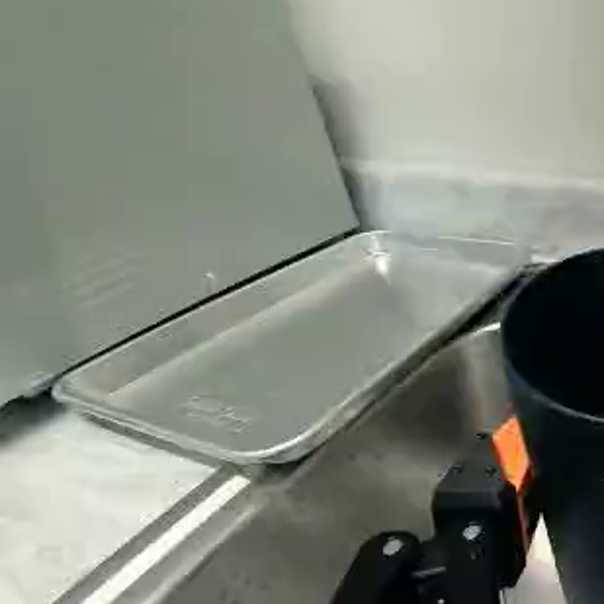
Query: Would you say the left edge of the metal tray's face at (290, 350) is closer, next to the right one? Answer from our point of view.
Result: No.
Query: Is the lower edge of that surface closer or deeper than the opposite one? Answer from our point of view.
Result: Closer.
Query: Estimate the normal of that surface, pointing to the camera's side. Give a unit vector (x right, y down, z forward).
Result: (-0.31, -0.87, -0.37)
